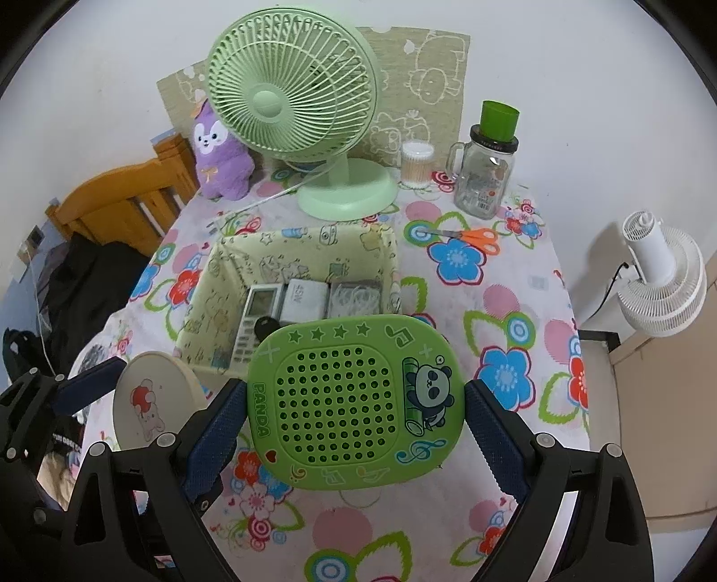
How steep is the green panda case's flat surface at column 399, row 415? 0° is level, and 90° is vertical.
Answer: 15°.
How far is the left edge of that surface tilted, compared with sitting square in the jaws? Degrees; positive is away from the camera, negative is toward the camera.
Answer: 0
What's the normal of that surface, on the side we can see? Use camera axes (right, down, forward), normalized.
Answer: (0.01, -0.34, -0.94)
